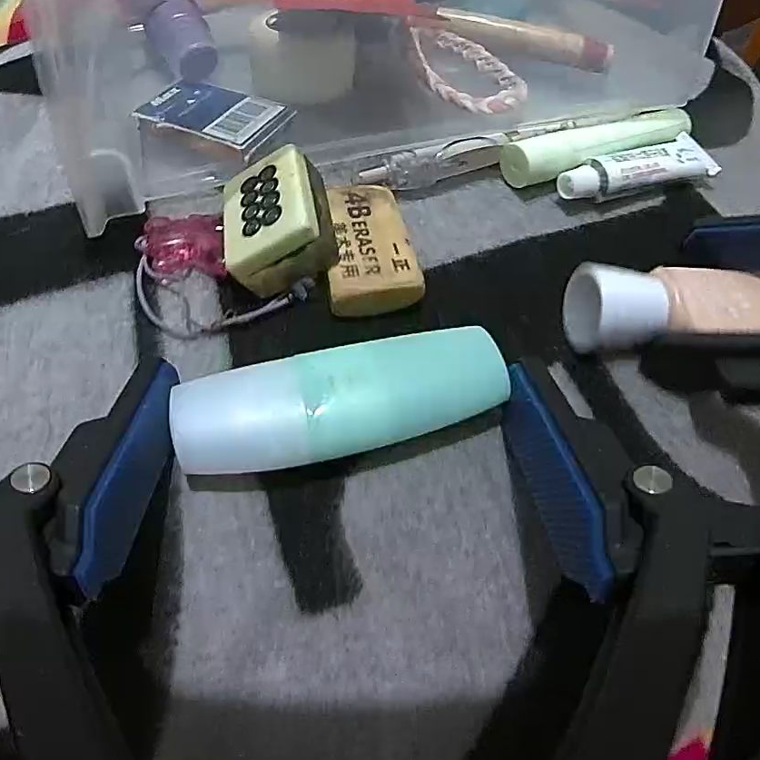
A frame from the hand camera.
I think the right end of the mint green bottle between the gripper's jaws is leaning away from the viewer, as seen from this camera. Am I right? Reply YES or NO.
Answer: YES
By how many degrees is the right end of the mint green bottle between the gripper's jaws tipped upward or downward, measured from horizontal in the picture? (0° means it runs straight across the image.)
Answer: up by 13 degrees
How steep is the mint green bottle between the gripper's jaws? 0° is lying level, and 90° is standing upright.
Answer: 2 degrees
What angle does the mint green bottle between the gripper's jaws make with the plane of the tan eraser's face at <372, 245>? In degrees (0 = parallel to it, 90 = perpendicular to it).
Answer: 1 degree
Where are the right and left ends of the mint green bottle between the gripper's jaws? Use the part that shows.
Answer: <505, 358> and <169, 434>
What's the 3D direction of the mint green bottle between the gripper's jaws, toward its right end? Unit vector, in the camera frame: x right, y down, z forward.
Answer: x=0.95, y=-0.23, z=0.22
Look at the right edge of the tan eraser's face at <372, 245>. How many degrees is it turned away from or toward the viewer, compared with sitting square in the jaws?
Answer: away by 2 degrees
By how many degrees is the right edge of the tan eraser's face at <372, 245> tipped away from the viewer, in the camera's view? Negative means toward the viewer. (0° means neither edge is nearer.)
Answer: 6
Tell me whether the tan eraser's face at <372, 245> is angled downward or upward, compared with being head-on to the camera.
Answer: up
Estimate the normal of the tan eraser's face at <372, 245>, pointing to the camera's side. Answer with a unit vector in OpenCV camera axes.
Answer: x=0.09, y=-0.51, z=-0.86
